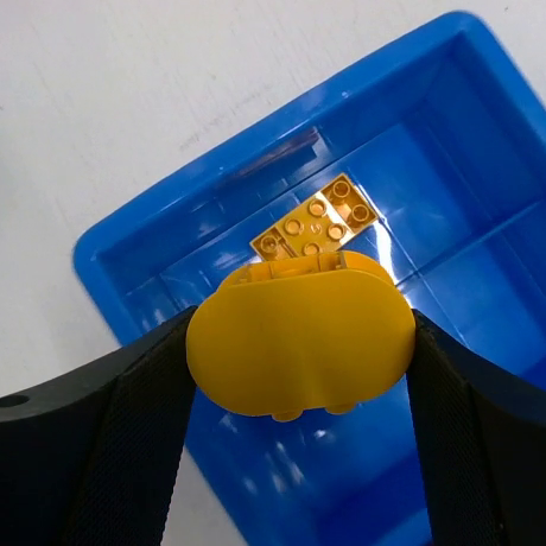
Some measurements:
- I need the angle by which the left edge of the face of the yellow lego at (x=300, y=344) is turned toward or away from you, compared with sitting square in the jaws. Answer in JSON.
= {"direction": "toward", "degrees": 1}
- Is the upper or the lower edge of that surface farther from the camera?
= The lower edge.
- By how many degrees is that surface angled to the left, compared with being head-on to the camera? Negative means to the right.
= 2
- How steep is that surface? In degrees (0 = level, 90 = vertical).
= 16°.
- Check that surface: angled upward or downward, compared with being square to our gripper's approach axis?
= Up.
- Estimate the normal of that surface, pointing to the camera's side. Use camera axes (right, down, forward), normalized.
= x=-0.09, y=0.18, z=-0.98
